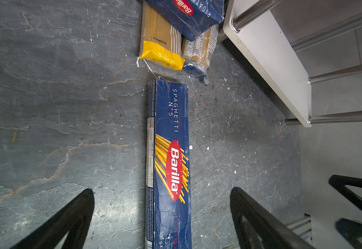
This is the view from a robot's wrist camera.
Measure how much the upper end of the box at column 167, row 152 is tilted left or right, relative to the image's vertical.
2° left
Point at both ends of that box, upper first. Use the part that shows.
column 165, row 76 and column 170, row 248
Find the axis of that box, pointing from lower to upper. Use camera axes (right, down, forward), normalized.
[-0.04, -1.00, 0.07]
